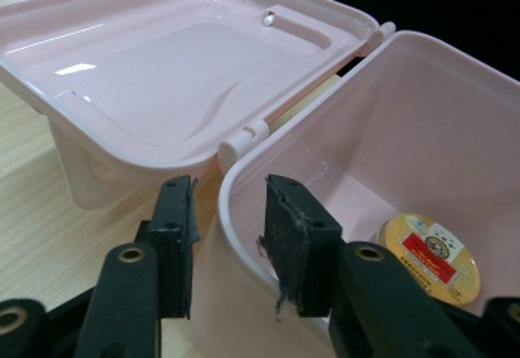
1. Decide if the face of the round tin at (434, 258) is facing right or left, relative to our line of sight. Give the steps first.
Normal (right, down, forward): [0.31, -0.60, -0.74]
Result: Right
